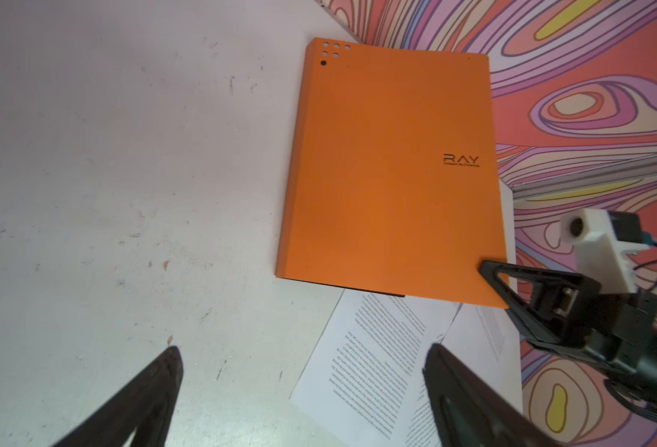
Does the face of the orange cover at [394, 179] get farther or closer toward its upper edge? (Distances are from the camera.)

Farther.

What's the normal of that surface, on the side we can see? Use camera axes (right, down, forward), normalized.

[0.07, -0.21, -0.98]

